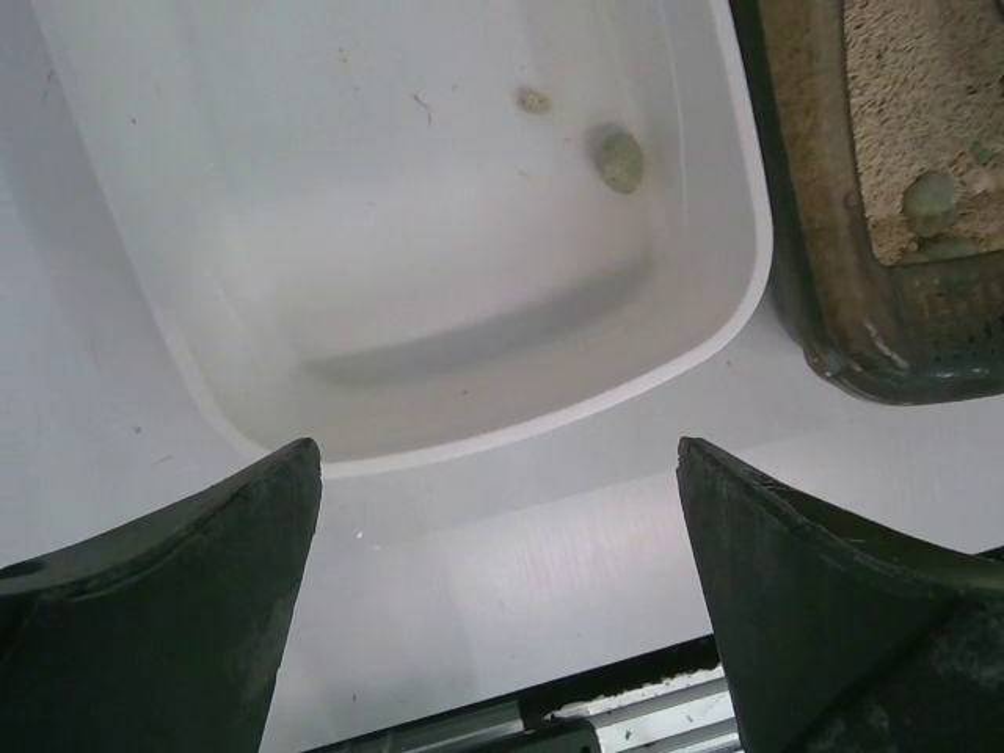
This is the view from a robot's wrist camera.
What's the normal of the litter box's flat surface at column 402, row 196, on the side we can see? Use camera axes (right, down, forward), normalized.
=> (0.08, 0.09, -0.99)
